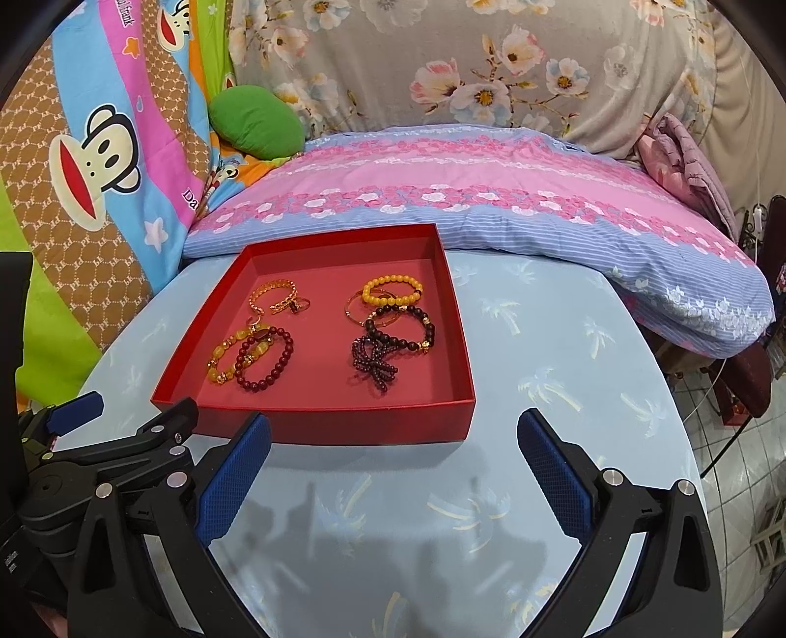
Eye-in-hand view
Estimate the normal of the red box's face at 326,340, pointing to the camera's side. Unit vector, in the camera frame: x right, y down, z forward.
x=-0.08, y=-0.74, z=-0.67
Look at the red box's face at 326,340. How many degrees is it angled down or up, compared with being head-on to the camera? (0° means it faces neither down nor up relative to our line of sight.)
Up by 45 deg
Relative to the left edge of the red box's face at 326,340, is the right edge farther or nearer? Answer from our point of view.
Nearer
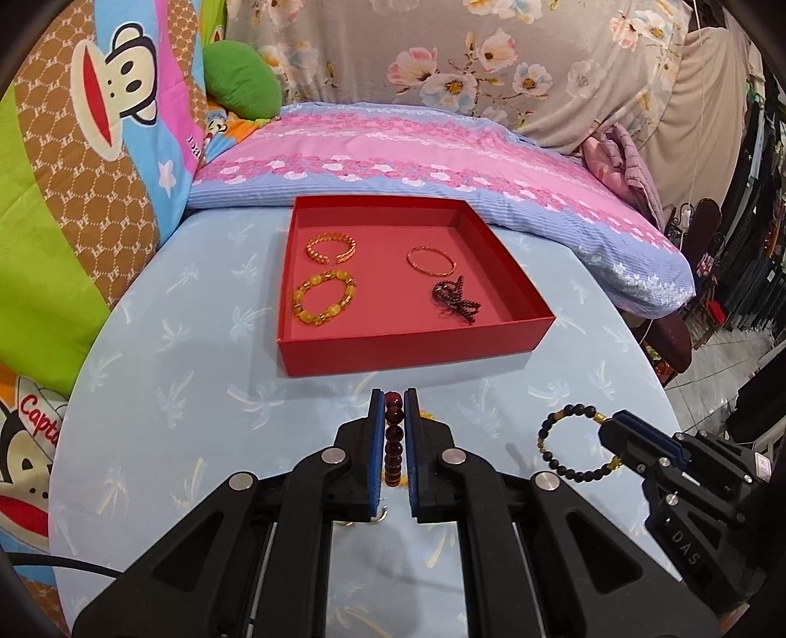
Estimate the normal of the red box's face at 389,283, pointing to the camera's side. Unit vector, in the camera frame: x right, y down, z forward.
x=0.12, y=-0.67, z=-0.73
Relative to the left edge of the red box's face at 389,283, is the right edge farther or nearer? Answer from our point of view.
Farther
